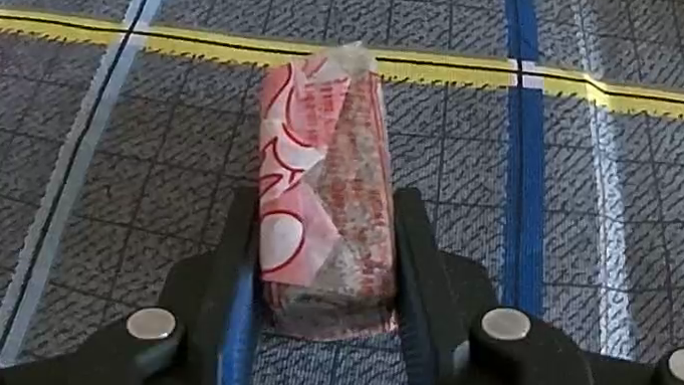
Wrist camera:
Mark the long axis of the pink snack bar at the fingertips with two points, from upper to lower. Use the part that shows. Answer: (317,46) and (331,339)
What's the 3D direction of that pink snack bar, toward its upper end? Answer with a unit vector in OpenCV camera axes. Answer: [-0.06, -0.92, 0.38]
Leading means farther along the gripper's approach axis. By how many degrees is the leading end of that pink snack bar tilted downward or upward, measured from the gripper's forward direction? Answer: 39° upward
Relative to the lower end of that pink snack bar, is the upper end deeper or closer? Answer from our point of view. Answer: Deeper
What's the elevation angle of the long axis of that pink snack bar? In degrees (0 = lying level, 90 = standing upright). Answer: 4°
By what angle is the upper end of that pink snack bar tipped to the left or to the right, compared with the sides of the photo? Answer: 3° to the left
